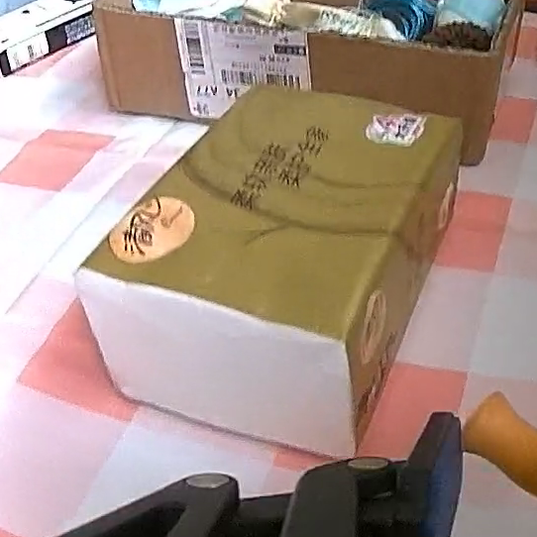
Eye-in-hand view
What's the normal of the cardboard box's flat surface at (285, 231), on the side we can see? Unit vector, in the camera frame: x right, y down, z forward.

[-0.09, -0.74, -0.66]

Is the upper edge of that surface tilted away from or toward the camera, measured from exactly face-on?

away from the camera

